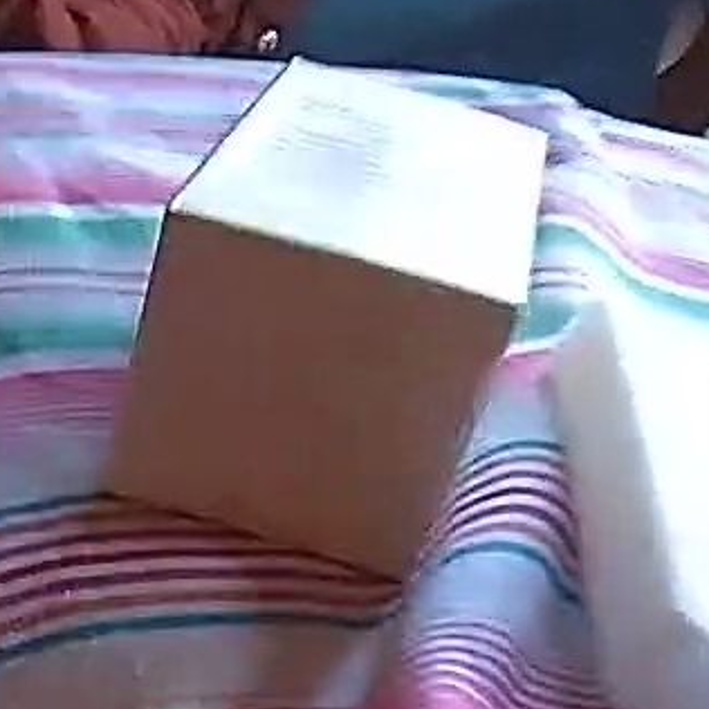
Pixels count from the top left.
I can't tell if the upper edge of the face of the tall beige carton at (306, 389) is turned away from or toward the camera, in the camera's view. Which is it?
toward
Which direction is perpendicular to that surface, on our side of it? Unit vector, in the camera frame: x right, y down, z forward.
(-0.11, 0.41, -0.91)
